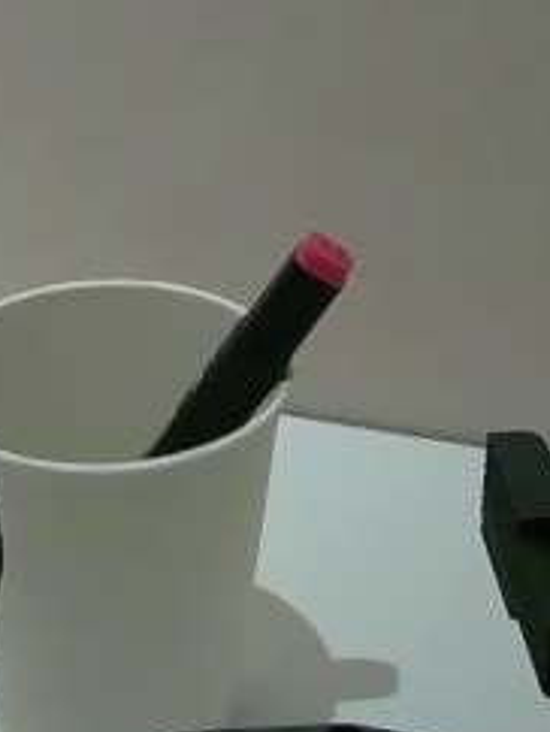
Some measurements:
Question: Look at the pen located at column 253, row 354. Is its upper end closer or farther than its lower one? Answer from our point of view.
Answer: closer

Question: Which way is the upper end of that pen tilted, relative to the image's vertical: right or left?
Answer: right

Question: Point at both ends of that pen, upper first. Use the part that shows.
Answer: column 339, row 243 and column 164, row 467

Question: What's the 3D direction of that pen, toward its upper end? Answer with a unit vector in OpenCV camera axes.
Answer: [0.56, -0.70, -0.44]

